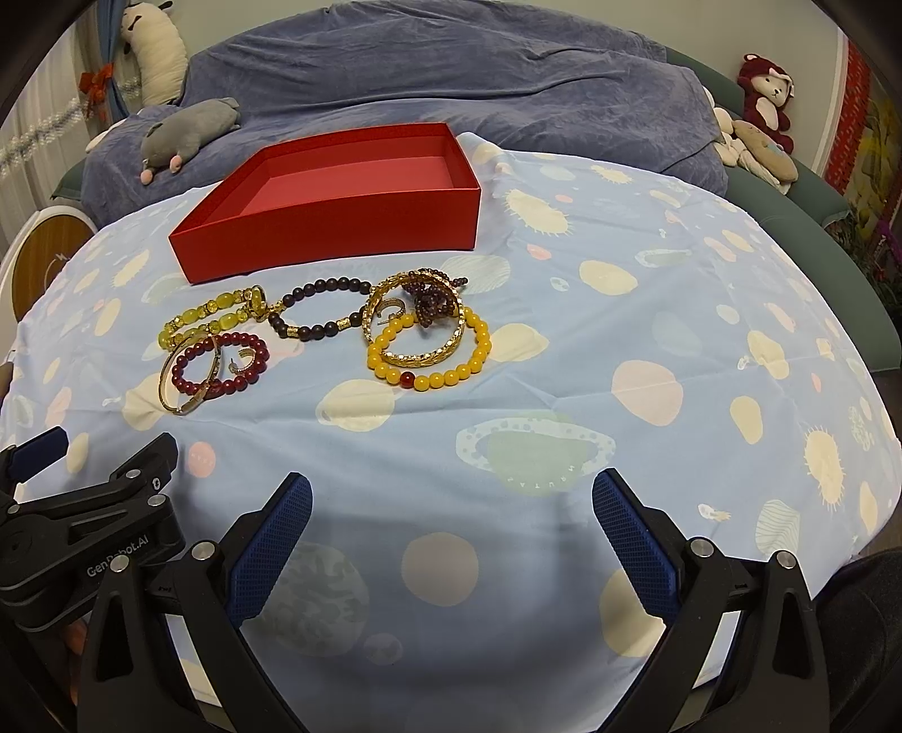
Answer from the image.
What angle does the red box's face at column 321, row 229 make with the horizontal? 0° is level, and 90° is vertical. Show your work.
Normal (right, down, forward): x=0.11, y=0.78, z=-0.61
Up: x=0.02, y=-0.62, z=-0.78
Result: 90°.

